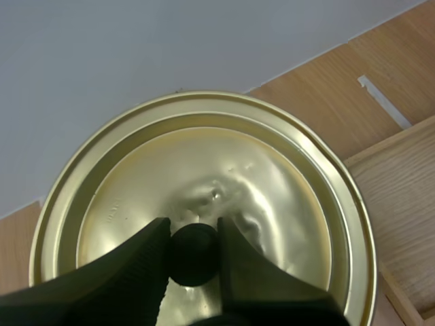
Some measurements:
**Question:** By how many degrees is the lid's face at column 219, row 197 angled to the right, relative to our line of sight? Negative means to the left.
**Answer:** -4

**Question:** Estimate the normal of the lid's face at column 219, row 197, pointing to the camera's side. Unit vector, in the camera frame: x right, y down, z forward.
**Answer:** [-0.08, -0.15, -0.98]

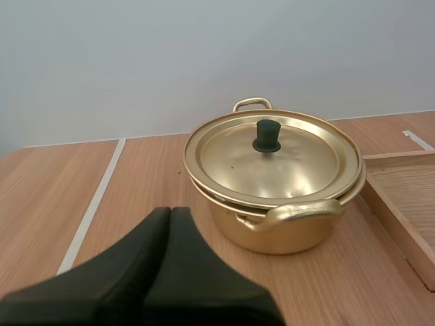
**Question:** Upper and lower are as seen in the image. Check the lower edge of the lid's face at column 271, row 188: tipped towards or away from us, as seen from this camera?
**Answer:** Towards us

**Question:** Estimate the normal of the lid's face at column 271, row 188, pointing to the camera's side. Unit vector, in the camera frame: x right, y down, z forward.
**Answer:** [-0.04, -0.83, -0.56]

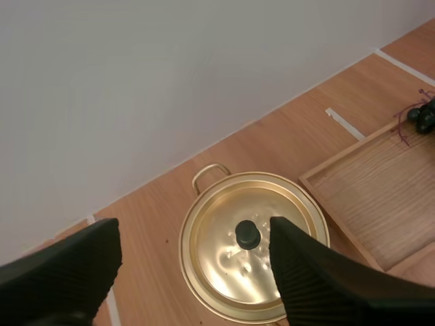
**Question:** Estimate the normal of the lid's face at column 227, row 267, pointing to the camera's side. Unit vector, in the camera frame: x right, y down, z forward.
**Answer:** [-0.27, -0.49, -0.83]

